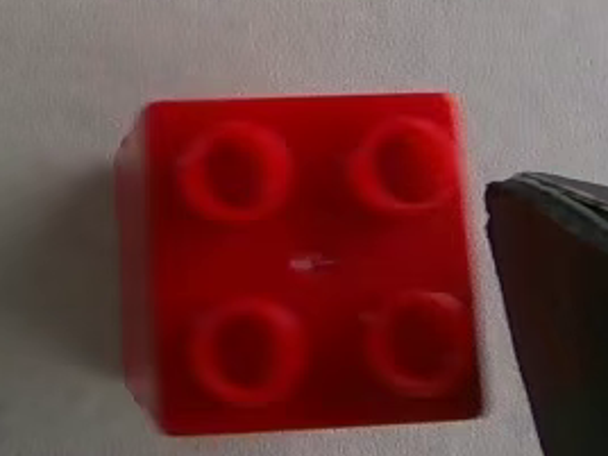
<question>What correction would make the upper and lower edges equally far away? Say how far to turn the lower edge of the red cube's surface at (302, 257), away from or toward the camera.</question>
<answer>Turn it 1 deg away from the camera.</answer>
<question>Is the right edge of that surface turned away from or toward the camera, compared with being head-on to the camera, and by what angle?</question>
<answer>13 deg away.</answer>
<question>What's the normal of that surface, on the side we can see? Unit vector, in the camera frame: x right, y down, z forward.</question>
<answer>x=0.22, y=-0.04, z=-0.97</answer>
